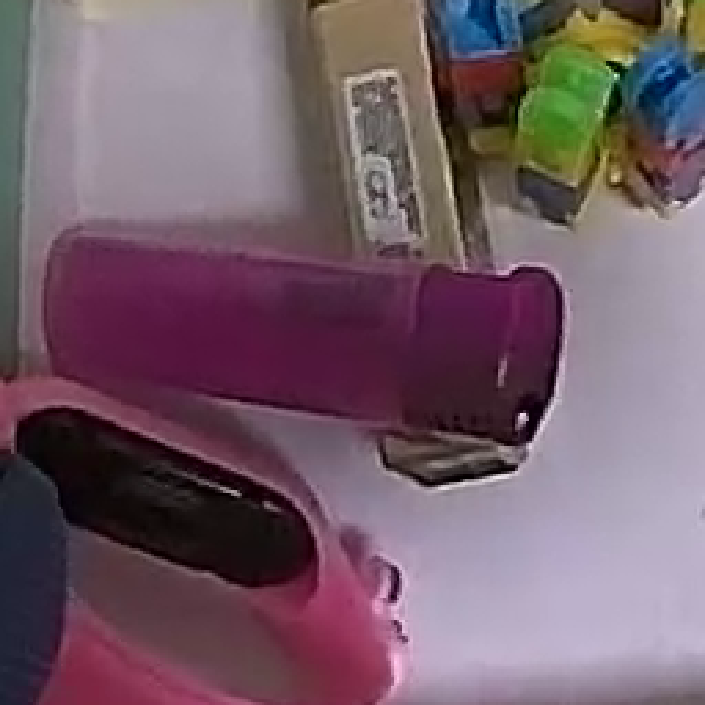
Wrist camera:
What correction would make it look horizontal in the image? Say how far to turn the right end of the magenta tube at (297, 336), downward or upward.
Turn it upward by 9 degrees
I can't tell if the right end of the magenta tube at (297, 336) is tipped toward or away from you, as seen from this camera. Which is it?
Toward me
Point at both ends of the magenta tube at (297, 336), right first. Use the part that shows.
(556, 375) and (39, 291)
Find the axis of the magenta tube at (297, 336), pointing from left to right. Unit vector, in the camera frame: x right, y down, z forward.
[0.77, 0.12, -0.63]
